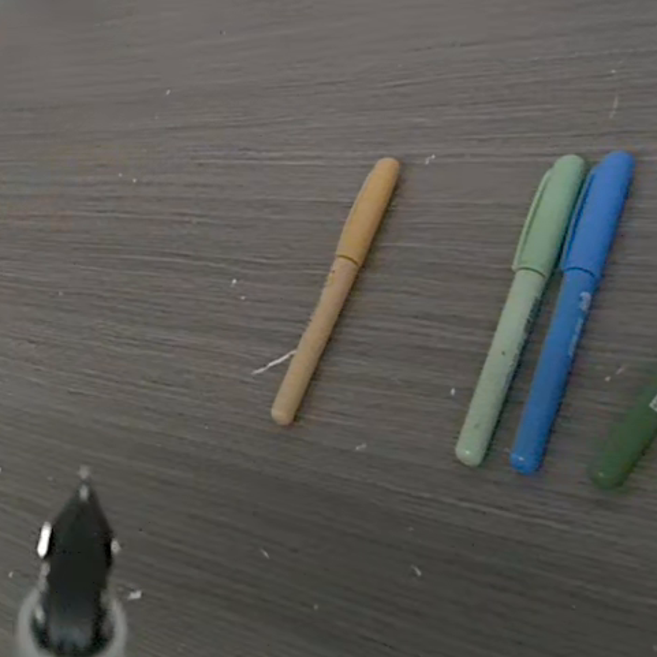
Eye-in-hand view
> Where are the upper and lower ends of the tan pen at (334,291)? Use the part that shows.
(390,157) and (279,424)
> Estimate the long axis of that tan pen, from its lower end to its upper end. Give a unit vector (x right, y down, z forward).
x=0.38, y=-0.85, z=0.38
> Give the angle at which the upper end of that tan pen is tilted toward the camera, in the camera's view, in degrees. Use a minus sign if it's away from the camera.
-25
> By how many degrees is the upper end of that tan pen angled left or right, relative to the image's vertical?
23° right
